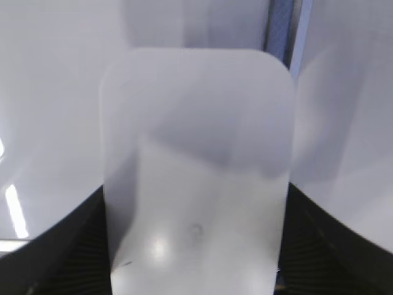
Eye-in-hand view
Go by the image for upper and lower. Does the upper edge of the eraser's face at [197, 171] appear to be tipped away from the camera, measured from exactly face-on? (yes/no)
no

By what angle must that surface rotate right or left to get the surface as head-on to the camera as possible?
turn it left by 2 degrees

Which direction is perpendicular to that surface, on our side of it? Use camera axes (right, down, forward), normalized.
(0.03, 0.23, -0.97)

